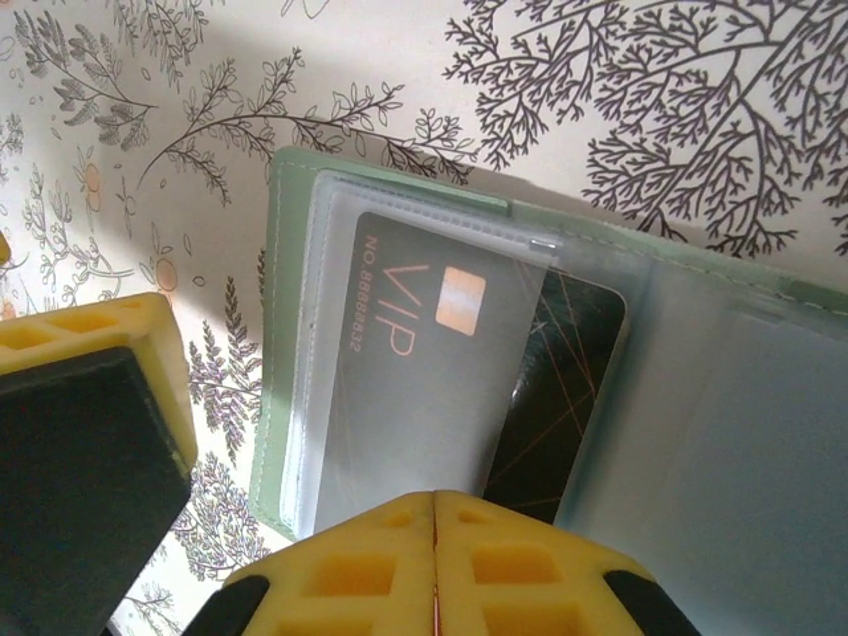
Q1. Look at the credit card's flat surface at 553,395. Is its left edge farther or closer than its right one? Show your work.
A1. Normal (right, down, forward): [-0.57, 0.16, -0.81]
Result: Farther

